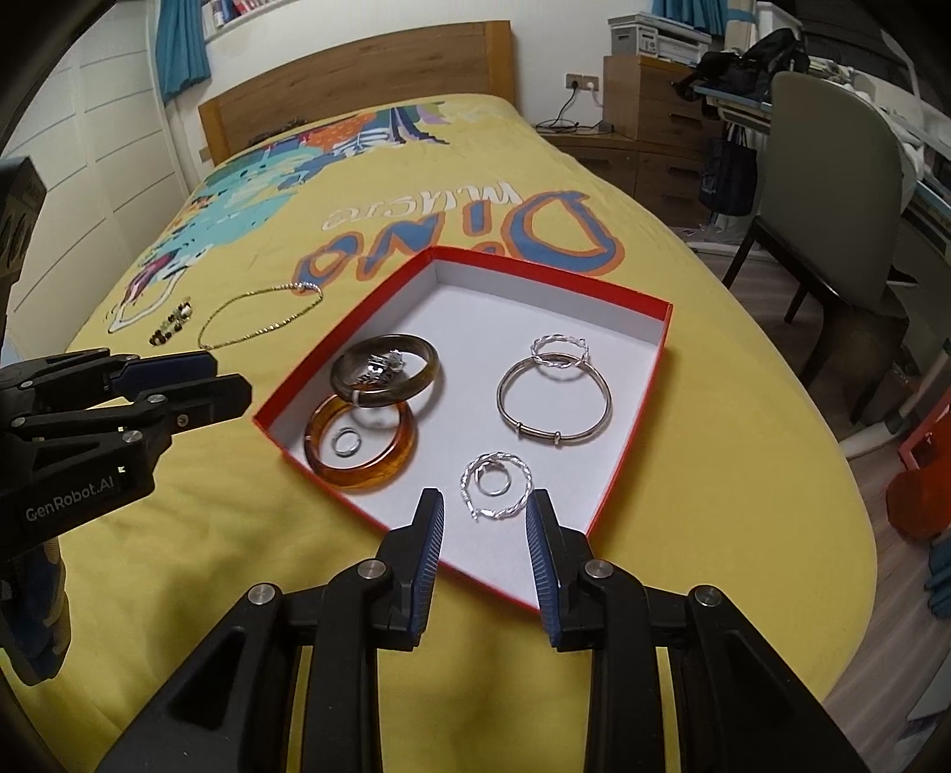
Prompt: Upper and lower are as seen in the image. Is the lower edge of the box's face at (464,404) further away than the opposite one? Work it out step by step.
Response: Normal (right, down, forward): [-0.12, -0.63, -0.77]
Result: no

